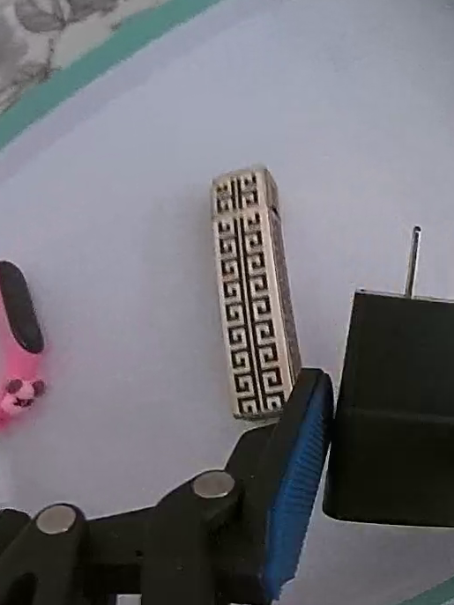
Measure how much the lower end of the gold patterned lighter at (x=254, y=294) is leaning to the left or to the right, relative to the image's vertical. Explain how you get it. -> Ends: lower (x=272, y=420); upper (x=243, y=167)
Result: 6° to the right
